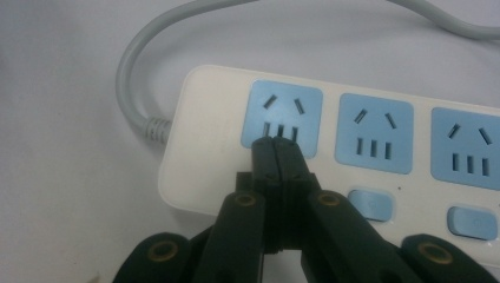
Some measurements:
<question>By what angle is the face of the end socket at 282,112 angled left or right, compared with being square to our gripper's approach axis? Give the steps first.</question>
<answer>Normal (right, down, forward): x=-0.02, y=-0.24, z=-0.97
Fingers: x=-0.01, y=-0.31, z=0.95
Result: 2° left.</answer>
